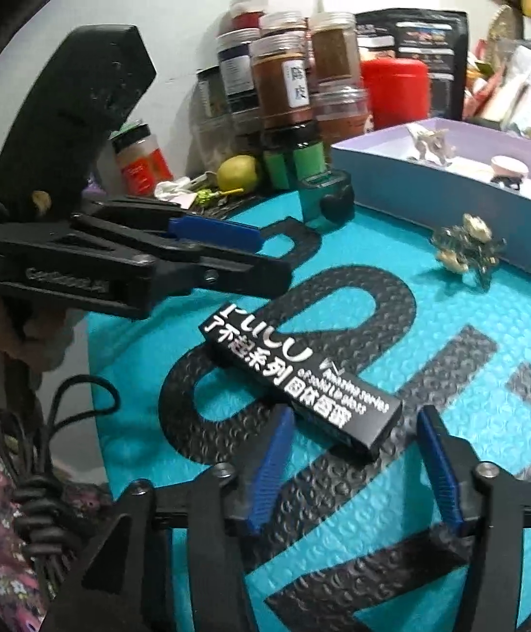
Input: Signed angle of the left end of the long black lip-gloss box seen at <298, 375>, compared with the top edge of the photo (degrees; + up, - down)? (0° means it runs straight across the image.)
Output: 33
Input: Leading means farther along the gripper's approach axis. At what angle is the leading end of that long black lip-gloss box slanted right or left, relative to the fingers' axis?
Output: Left by 58 deg.
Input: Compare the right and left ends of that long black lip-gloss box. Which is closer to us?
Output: Right.
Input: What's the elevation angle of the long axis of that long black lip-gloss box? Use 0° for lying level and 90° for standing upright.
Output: 0 deg.
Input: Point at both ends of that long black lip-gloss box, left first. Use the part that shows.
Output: <208, 313> and <391, 433>
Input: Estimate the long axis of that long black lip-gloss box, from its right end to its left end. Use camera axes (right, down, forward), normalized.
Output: [-0.66, -0.38, 0.65]
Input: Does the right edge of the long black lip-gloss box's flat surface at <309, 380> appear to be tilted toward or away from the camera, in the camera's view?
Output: Toward.
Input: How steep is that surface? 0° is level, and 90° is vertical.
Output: 1 deg.
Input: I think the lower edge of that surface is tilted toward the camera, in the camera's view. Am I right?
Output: Yes.
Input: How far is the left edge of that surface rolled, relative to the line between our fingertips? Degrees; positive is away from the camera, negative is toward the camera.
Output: 4
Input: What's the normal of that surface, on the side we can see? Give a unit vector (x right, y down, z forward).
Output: [-0.28, -0.67, -0.68]
